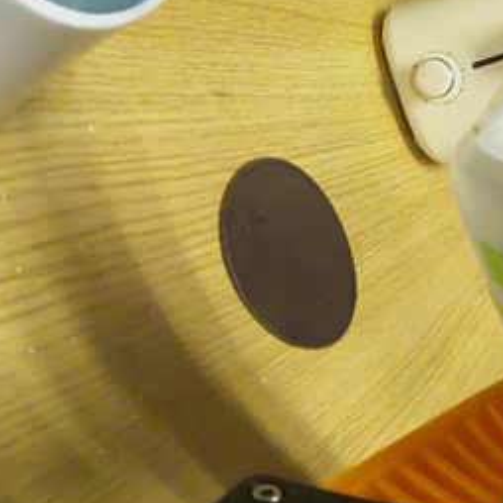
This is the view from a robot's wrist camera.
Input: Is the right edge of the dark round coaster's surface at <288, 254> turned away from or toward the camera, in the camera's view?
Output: away
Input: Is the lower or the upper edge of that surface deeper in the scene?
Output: upper
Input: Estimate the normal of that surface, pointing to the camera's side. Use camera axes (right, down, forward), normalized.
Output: [0.70, -0.20, -0.68]
